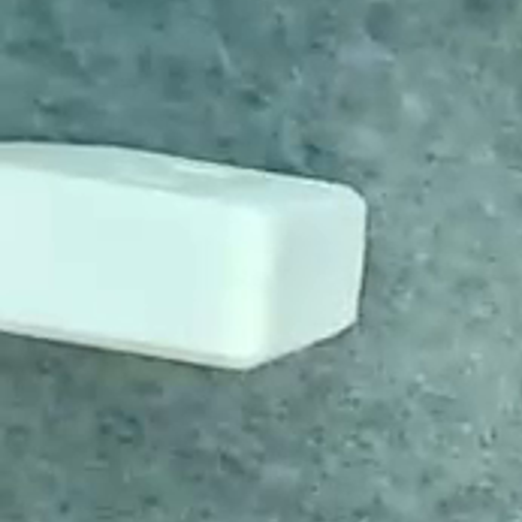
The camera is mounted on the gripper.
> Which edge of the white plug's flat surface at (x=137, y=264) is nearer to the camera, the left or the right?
The right edge.
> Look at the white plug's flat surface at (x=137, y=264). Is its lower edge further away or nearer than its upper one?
Further away.
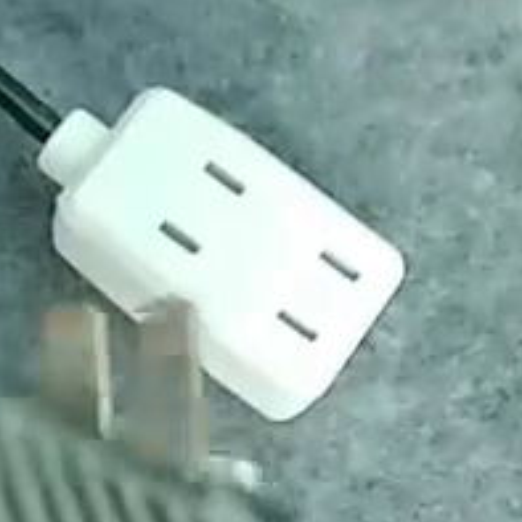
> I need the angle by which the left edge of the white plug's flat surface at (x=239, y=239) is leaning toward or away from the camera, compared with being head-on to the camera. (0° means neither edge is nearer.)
Toward the camera by 8 deg.
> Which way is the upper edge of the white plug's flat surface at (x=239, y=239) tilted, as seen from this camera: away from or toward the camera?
Away from the camera.
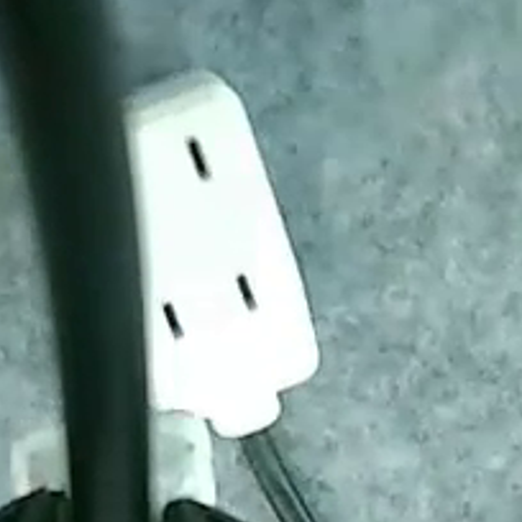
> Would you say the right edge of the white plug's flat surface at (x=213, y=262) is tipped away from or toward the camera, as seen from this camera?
Away from the camera.
